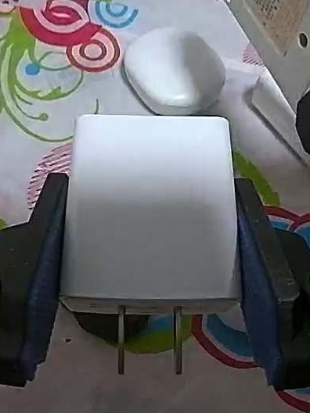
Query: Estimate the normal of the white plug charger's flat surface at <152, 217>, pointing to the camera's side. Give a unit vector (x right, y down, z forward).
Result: [0.09, -0.32, -0.94]
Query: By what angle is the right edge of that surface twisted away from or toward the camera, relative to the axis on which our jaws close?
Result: 3° away.
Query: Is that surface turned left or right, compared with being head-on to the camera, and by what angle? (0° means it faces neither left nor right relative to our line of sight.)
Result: 5° right.
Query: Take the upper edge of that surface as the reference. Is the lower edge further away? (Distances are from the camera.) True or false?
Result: False.
